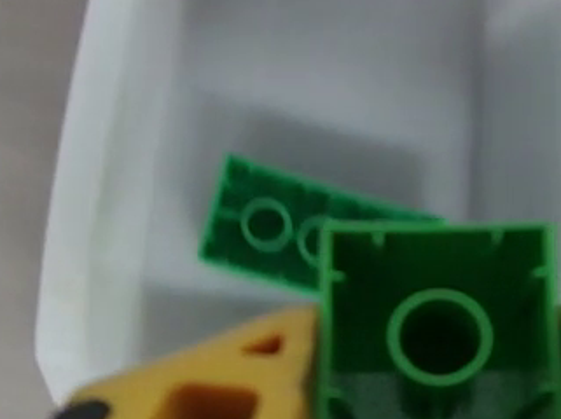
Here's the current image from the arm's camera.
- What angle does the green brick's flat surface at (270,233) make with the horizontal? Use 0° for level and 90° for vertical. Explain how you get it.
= Normal (right, down, forward): [0.06, -0.01, -1.00]
Up: [0.06, -0.05, -1.00]
Result: 2 degrees
